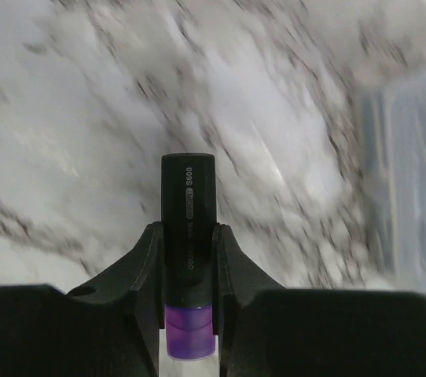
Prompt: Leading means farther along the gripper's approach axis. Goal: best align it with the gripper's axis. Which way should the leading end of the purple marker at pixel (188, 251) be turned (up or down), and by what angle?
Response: Turn it 35 deg down.

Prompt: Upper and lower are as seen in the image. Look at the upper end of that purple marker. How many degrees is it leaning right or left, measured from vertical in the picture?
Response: 1 deg left.

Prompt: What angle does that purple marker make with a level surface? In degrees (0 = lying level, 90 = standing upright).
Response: 25 deg.

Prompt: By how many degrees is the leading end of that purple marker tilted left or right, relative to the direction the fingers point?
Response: 1 deg left.

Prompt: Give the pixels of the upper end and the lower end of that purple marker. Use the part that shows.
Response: (187, 154) and (190, 360)

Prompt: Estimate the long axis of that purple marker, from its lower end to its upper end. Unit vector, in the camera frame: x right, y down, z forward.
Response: (-0.02, -1.00, 0.09)

